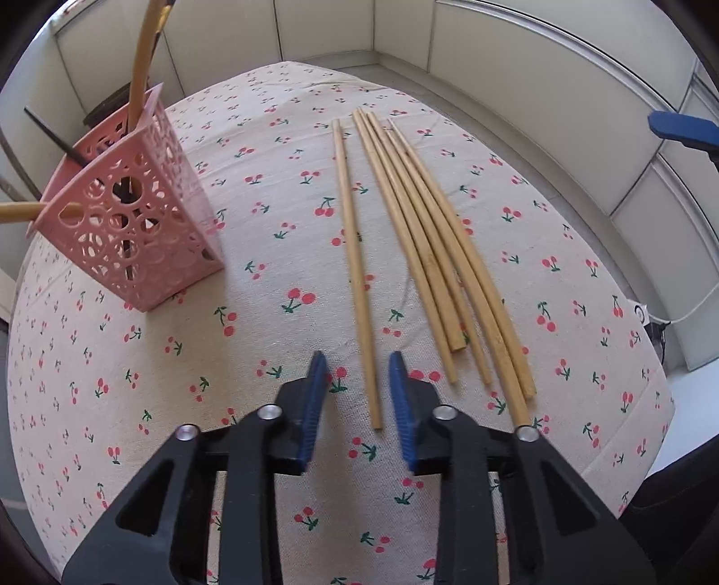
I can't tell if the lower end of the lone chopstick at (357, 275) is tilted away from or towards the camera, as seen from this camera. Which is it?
towards the camera

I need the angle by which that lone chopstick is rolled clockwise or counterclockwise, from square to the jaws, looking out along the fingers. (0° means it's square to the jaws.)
10° counterclockwise

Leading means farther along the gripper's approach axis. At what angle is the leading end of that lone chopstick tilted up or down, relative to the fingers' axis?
49° up

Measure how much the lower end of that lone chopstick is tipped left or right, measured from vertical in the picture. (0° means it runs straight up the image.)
8° right

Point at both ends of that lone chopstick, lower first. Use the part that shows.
(379, 431) and (335, 119)

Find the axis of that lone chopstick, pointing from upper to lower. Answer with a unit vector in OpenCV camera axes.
(0.12, 0.89, -0.44)

